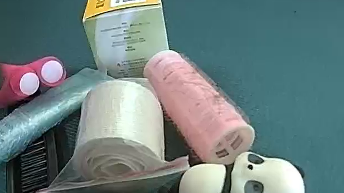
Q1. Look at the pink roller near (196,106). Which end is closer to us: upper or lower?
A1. The lower end

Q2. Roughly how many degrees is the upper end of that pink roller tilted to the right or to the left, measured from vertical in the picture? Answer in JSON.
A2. {"direction": "left", "degrees": 39}

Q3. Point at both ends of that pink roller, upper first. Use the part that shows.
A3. (153,55) and (237,159)

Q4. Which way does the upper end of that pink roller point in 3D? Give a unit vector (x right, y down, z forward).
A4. x=-0.44, y=-0.58, z=0.69

